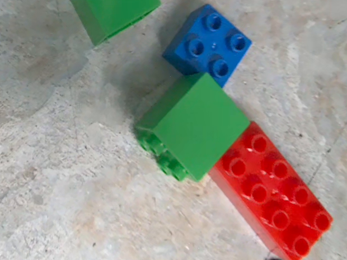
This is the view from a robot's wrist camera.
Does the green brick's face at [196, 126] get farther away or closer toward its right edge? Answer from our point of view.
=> farther away
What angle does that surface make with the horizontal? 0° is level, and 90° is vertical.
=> 1°
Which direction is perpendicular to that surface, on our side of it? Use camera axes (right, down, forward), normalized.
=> (0.39, 0.06, -0.92)
